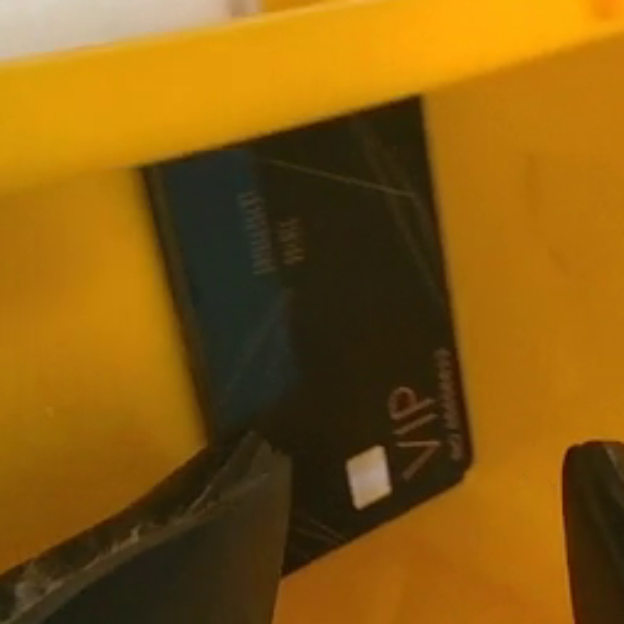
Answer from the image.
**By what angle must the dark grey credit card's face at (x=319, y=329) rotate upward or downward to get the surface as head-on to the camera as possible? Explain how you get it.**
Normal (right, down, forward): (0.45, 0.27, -0.85)
Result: turn it upward by 18°

